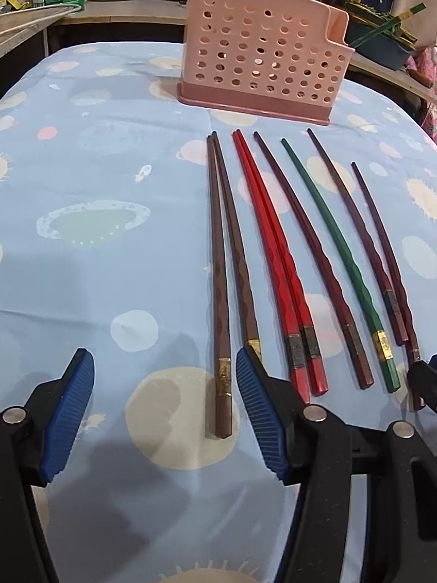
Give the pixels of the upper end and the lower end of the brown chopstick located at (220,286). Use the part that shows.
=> (208,135) and (222,437)
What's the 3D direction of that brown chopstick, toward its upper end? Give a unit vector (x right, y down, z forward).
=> x=-0.04, y=-0.86, z=0.51
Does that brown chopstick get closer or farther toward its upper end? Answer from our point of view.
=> farther
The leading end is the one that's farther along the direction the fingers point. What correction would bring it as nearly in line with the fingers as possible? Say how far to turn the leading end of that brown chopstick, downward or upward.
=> turn it downward by 40°
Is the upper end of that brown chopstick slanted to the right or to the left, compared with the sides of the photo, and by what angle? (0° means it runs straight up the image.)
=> to the left by 3°
